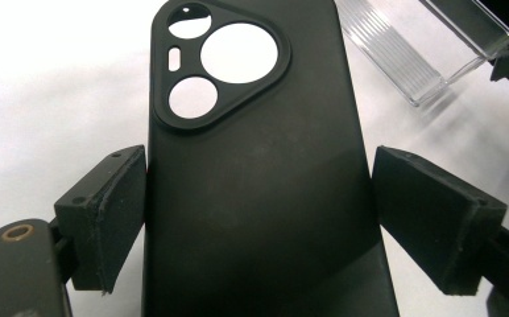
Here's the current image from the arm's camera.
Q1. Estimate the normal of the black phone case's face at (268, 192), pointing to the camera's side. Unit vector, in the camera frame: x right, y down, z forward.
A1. (0.03, -0.28, -0.96)

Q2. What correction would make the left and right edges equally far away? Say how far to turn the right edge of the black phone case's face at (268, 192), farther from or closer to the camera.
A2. turn it closer to the camera by 5°

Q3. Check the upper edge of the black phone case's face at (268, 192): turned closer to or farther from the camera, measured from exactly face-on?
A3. farther

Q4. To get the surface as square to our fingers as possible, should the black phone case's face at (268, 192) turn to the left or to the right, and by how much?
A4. turn it right by 4°

